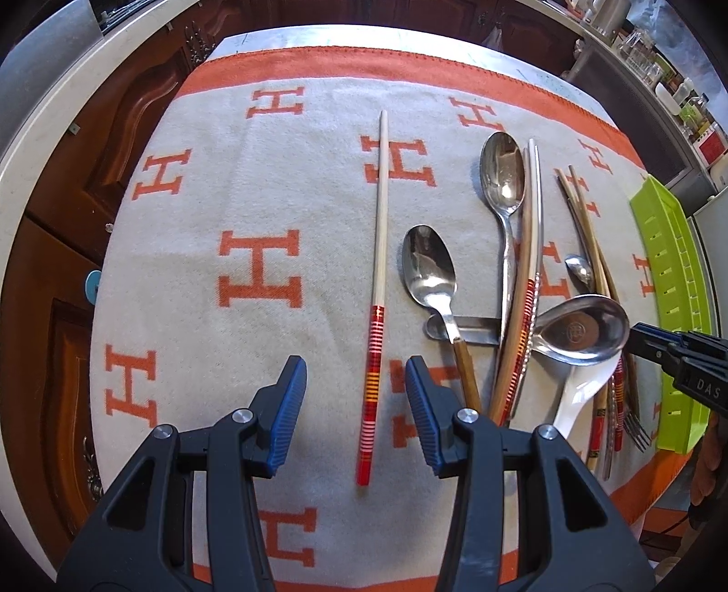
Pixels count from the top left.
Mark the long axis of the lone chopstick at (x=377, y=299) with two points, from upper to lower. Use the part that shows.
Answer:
(x=384, y=110) and (x=363, y=487)
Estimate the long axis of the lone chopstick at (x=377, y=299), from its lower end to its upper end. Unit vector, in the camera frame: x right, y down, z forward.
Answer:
[0.07, -0.95, 0.29]
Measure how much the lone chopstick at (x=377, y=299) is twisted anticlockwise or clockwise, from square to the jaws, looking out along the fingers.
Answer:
Clockwise by 5 degrees.
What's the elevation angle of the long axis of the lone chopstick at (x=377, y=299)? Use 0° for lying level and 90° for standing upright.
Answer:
1 degree.
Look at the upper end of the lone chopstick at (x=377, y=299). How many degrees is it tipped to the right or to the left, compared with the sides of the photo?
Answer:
To the right by 3 degrees.
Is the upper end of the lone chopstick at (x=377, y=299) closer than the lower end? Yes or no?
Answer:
No.
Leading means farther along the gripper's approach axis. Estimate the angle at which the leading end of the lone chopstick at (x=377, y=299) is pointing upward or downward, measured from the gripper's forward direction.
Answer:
Upward by 56 degrees.
